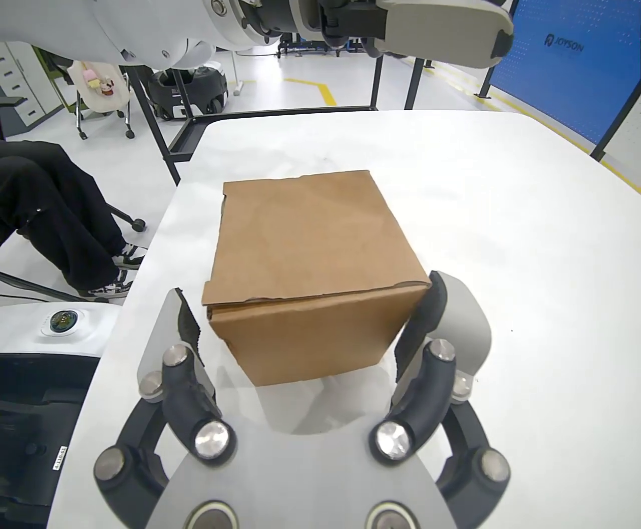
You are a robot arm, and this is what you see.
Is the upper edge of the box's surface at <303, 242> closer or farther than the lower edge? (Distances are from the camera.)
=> Farther.
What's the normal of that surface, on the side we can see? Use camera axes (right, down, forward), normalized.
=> [0.01, -0.63, -0.77]
